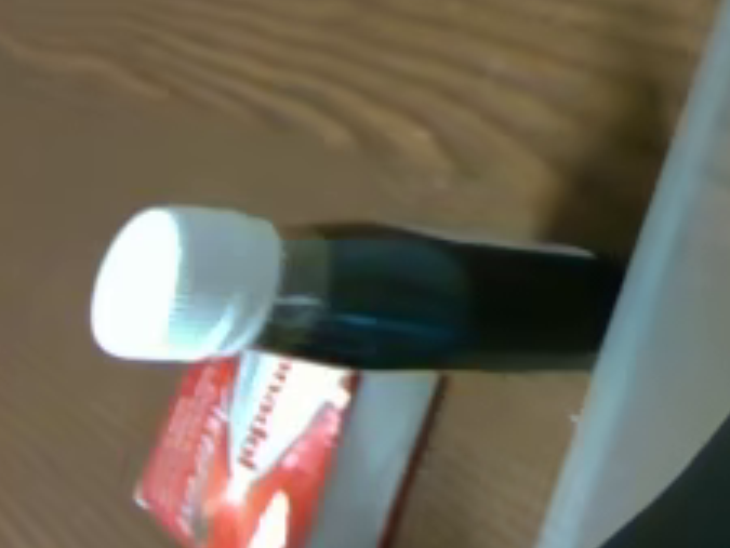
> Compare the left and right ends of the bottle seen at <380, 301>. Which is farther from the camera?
Right.
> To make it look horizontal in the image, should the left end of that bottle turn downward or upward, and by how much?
Turn it 5° down.
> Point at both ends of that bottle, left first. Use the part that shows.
<97, 277> and <612, 321>
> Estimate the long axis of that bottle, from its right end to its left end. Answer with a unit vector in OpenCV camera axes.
x=-0.91, y=-0.16, z=-0.39
